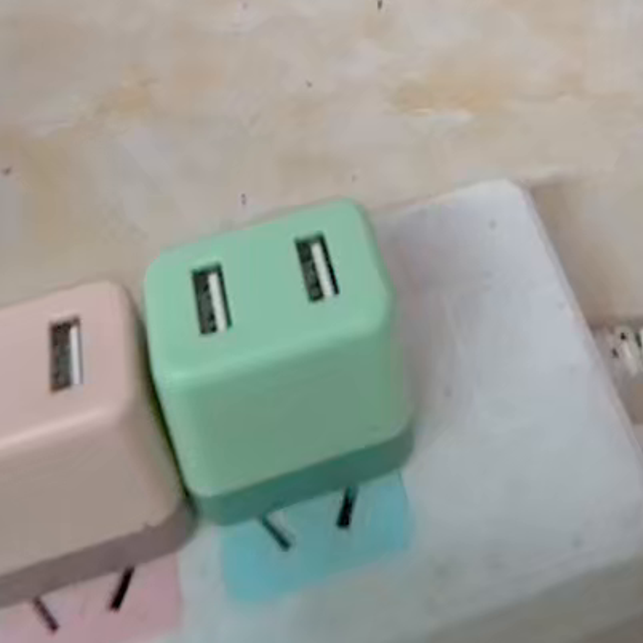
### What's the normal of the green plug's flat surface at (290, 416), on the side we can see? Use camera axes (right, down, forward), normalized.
[0.22, 0.79, -0.57]

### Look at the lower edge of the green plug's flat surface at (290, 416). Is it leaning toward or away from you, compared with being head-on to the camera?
away

